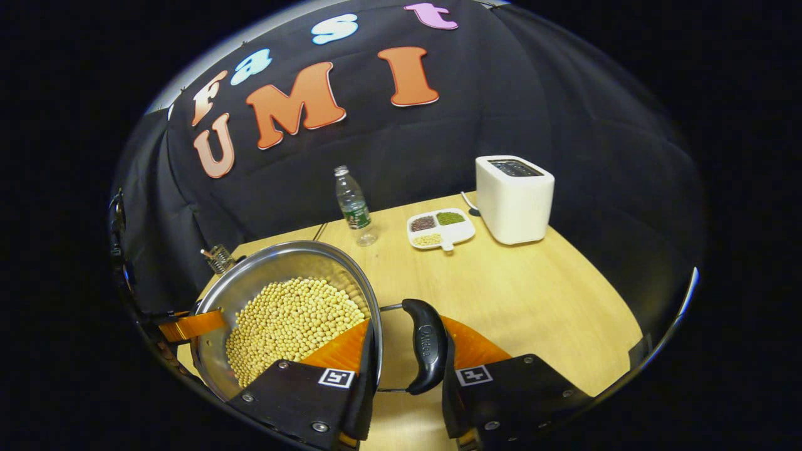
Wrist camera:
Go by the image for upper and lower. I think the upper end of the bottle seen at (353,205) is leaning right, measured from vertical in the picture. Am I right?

No.

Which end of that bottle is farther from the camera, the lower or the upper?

The lower end.

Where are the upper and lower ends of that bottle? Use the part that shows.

(338,166) and (368,245)

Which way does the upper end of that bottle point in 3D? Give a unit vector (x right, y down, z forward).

[-0.23, -0.88, -0.41]

